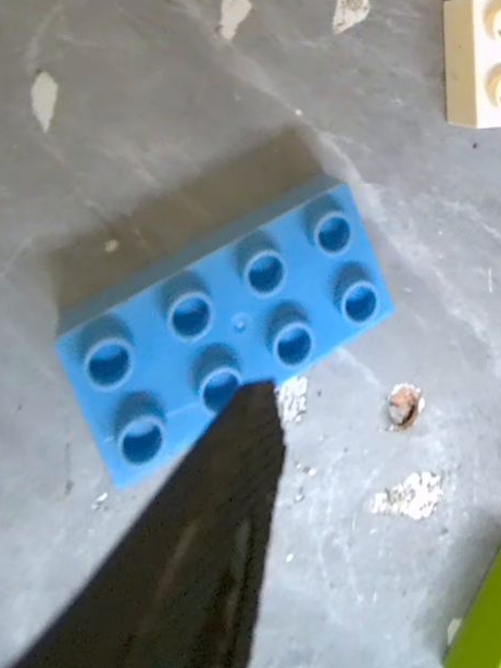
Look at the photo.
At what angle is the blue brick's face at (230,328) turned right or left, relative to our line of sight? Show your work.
Normal (right, down, forward): (0.20, 0.31, -0.93)
Result: right by 11°
